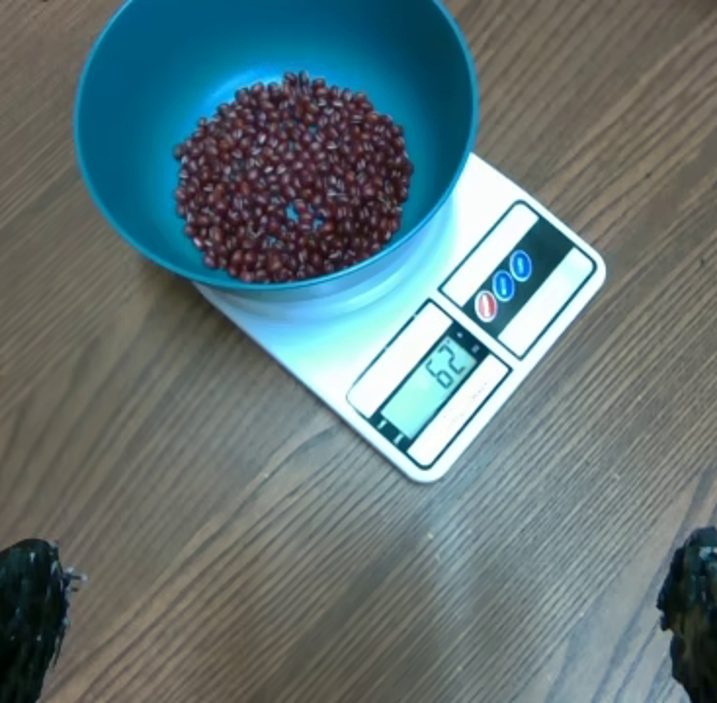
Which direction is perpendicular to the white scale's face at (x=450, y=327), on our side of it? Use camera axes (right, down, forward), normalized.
[0.02, -0.18, -0.98]
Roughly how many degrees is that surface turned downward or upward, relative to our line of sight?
13 deg upward
